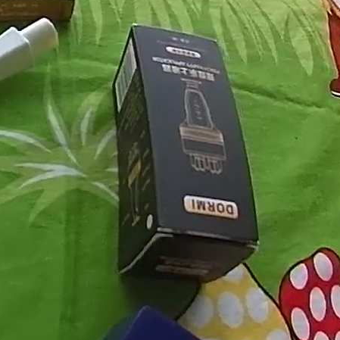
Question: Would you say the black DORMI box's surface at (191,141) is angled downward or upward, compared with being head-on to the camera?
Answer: Up

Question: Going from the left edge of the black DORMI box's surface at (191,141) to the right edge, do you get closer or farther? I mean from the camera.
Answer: Farther

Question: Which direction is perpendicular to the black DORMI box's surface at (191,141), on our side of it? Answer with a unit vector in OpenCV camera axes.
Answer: (0.36, -0.50, -0.79)

